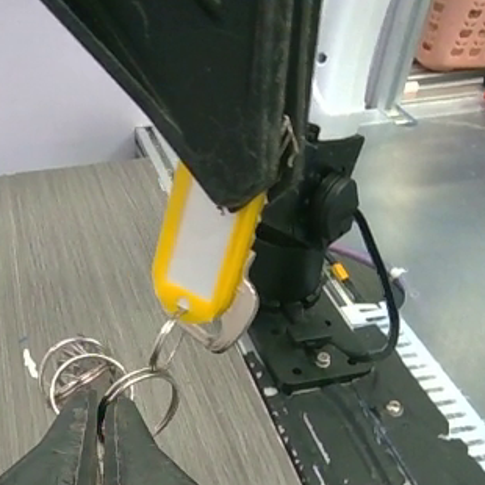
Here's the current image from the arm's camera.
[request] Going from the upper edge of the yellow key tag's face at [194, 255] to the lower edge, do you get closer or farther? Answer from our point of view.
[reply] Farther.
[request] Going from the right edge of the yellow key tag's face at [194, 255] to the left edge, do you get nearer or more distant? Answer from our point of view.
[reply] More distant.
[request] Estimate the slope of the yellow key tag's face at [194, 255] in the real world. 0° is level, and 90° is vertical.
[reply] 72°.
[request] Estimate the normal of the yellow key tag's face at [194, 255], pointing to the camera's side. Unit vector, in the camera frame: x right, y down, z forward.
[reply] x=-0.50, y=0.16, z=-0.85
